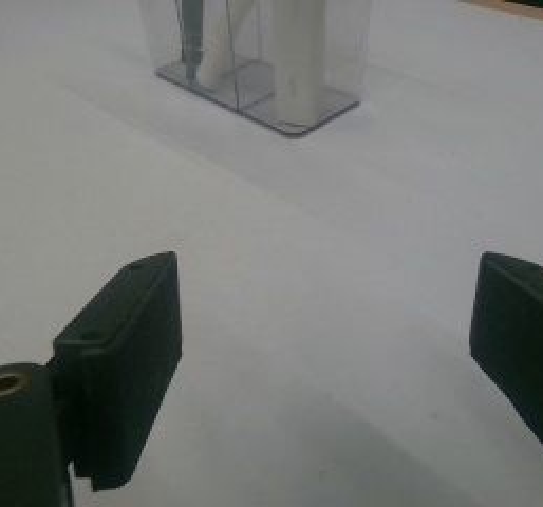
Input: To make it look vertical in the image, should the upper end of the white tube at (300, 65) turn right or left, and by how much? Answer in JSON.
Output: {"turn": "left", "degrees": 1}
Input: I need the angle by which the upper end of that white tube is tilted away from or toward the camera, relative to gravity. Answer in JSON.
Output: {"direction": "toward", "degrees": 3}
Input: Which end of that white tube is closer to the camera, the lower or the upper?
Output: upper
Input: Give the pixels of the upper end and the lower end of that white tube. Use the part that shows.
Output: (300, 0) and (299, 125)
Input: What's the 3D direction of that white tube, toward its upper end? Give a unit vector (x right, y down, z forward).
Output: x=-0.03, y=-0.68, z=-0.73
